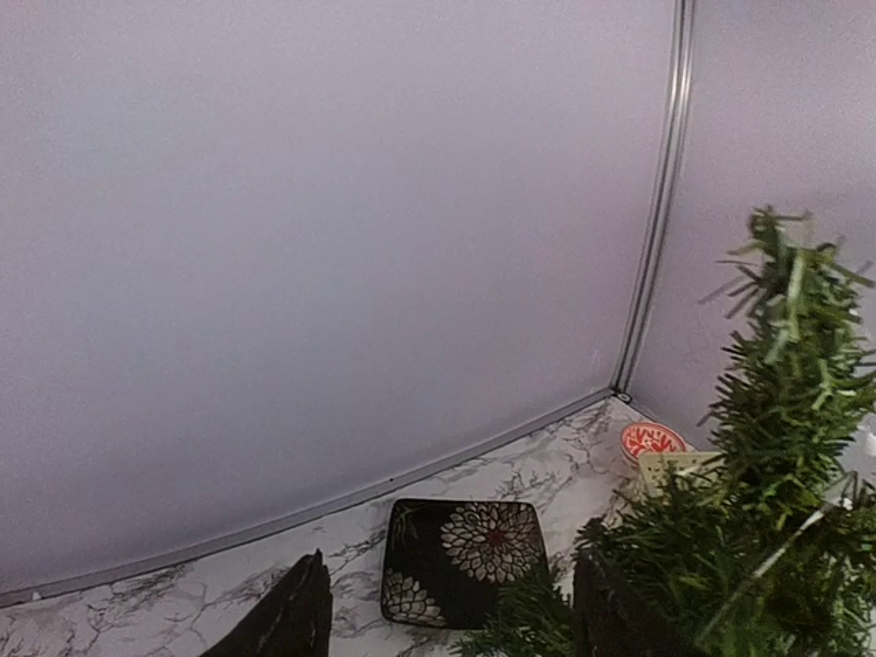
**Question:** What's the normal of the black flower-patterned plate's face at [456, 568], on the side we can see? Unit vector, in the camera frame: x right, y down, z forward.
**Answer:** [0.05, -0.90, -0.44]

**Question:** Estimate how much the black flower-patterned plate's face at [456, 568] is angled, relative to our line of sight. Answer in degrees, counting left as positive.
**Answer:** -5

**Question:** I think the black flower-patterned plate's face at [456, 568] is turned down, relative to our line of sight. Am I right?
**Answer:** Nope

